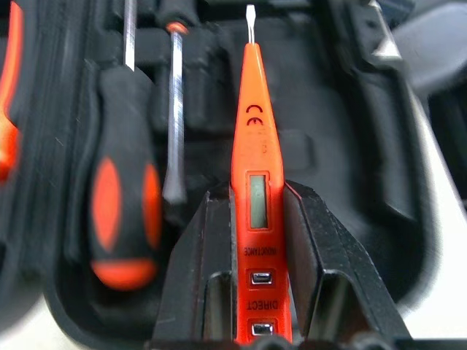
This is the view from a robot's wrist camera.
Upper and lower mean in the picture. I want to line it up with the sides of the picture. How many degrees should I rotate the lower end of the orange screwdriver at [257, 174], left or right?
Turn it 2° left

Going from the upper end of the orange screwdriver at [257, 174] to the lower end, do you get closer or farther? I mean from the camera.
Closer

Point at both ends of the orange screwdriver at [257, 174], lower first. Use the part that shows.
[264, 343] and [250, 5]

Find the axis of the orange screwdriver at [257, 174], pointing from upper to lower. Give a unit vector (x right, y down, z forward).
[0.01, 0.95, -0.30]

